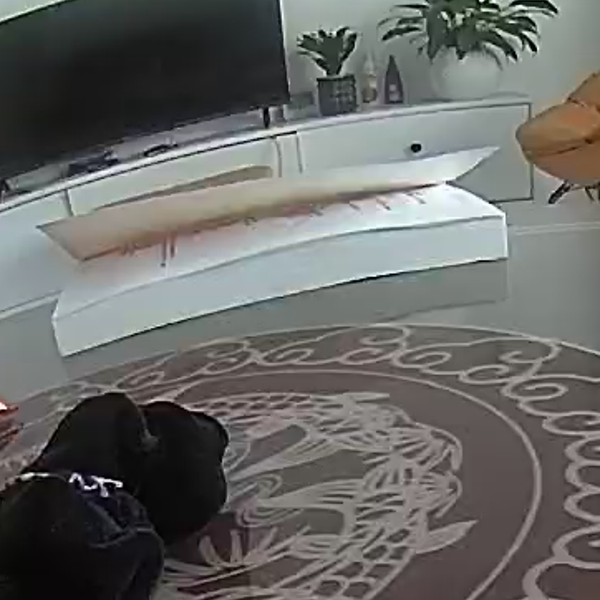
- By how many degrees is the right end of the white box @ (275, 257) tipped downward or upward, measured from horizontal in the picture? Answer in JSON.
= {"direction": "up", "degrees": 12}
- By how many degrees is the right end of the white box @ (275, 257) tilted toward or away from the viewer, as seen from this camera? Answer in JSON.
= {"direction": "away", "degrees": 3}
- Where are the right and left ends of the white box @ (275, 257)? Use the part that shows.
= (506, 220) and (50, 320)
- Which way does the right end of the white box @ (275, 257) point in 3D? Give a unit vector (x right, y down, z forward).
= x=0.98, y=-0.19, z=0.07
